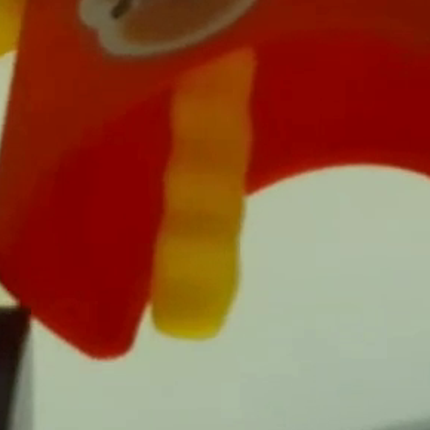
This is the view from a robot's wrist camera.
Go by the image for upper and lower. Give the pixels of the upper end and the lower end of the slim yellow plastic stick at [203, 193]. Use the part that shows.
[219, 46] and [188, 338]
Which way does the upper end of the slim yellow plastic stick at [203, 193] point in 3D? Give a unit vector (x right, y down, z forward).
x=0.10, y=-0.99, z=0.06
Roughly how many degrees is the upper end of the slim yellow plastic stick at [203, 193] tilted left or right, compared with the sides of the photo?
6 degrees right
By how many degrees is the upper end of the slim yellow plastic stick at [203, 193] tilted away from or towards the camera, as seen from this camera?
5 degrees away from the camera
